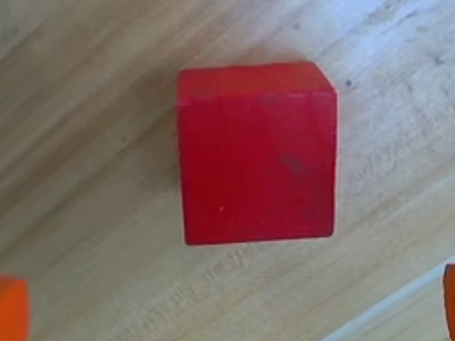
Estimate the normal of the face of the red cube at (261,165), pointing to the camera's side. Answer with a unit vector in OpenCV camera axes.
(0.05, 0.31, -0.95)
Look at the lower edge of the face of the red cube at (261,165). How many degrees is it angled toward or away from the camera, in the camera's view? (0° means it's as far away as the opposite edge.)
18° away
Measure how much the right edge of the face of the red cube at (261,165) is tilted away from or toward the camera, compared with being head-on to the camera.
6° away
